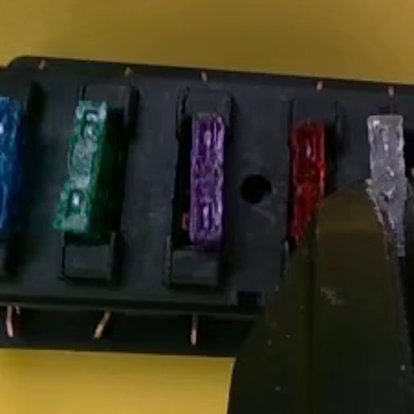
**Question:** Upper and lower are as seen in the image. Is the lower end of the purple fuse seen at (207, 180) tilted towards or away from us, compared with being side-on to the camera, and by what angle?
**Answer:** 17° towards

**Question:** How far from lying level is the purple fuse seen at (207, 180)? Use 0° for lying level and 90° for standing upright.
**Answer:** 6°

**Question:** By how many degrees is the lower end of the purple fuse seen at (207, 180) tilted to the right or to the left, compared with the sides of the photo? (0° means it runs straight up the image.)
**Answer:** 2° left

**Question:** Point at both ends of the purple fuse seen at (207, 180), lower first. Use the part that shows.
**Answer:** (204, 246) and (209, 114)

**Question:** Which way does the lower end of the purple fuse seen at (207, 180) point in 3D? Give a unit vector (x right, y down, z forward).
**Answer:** x=-0.03, y=0.97, z=-0.26

